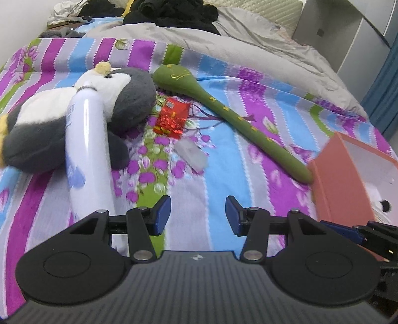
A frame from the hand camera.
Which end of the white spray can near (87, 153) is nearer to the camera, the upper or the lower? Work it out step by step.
Ends: upper (87, 88); lower (95, 218)
Axis, lower to upper (right, down, forward): [-0.23, -0.95, 0.19]
Result: lower
